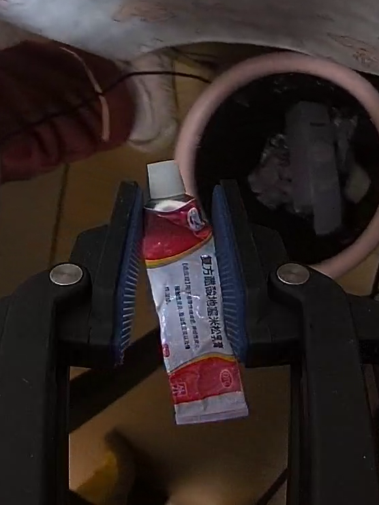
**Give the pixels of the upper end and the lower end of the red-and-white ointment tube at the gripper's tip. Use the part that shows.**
x=164, y=161 and x=214, y=422

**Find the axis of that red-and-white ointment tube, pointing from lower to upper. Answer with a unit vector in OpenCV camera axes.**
[-0.18, -0.94, 0.28]

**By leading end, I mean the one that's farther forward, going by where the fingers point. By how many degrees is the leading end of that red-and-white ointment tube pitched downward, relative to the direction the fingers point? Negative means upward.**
-35

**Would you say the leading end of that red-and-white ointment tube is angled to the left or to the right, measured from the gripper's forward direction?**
To the left.

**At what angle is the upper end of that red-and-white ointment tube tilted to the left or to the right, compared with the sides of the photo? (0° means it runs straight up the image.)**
11° to the left.

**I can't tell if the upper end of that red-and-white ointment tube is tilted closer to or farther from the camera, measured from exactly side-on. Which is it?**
Farther from the camera.

